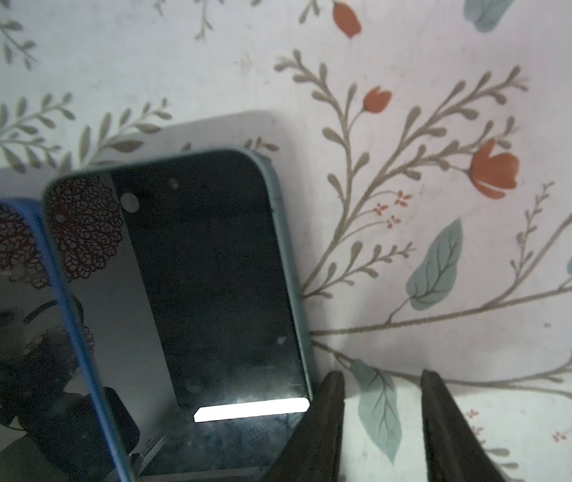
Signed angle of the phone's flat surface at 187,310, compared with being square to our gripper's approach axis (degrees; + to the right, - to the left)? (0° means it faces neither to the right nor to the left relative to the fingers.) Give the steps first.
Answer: Normal (right, down, forward): [-0.36, 0.20, -0.91]
Fingers: [0.29, -0.47, 0.83]
Result: -2
